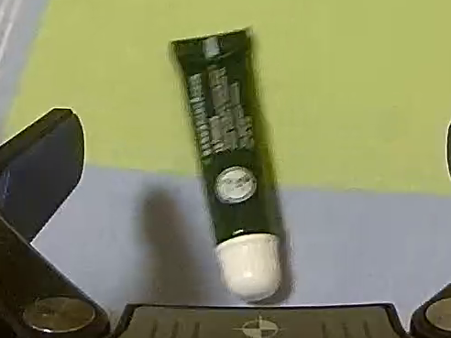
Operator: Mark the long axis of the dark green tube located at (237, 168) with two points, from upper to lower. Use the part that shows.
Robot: (214, 33) and (260, 301)
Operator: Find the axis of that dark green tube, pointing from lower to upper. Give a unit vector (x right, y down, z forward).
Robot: [-0.14, -0.89, 0.43]
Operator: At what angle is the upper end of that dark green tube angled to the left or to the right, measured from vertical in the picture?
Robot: 10° left.
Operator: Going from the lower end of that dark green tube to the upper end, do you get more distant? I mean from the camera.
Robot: Yes.
